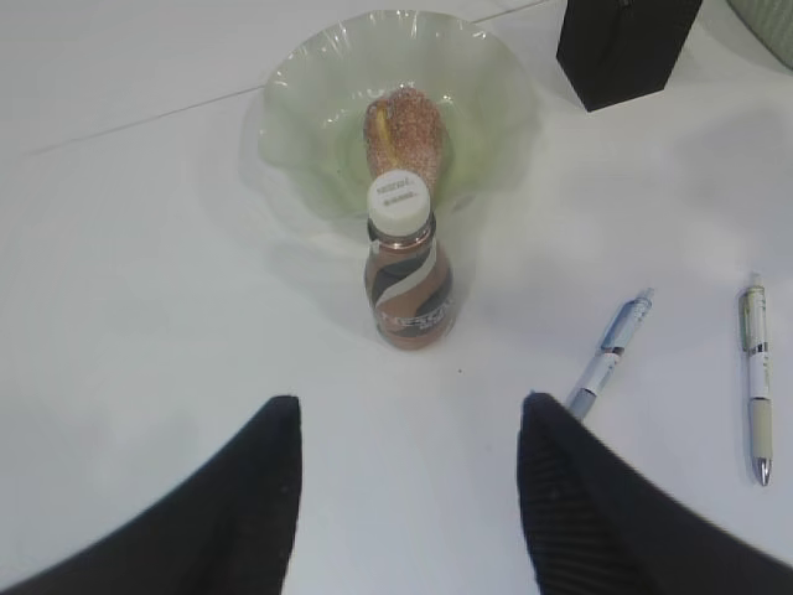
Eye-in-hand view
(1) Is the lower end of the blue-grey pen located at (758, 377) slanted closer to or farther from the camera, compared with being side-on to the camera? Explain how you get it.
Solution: Ends: lower (765, 485); upper (751, 274)
Axis, upper to lower (right, down, forward): x=-0.20, y=0.88, z=-0.42
Result: Closer.
